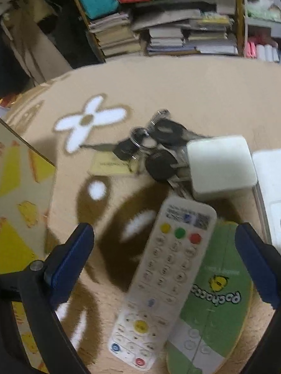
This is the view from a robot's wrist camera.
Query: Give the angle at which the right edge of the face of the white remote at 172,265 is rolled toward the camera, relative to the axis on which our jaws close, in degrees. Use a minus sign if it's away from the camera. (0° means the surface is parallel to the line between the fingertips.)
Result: 20
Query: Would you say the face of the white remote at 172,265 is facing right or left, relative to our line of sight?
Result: Left.
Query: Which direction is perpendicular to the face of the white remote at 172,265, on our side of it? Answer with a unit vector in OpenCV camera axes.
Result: [-0.44, -0.35, -0.82]
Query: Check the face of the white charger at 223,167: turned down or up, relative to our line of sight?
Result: Up.
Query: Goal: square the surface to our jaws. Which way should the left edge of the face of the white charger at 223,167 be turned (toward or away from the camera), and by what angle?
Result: Turn it toward the camera by 8 degrees.
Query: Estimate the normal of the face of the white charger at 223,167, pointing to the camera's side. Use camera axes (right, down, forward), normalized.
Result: [-0.25, -0.32, -0.91]
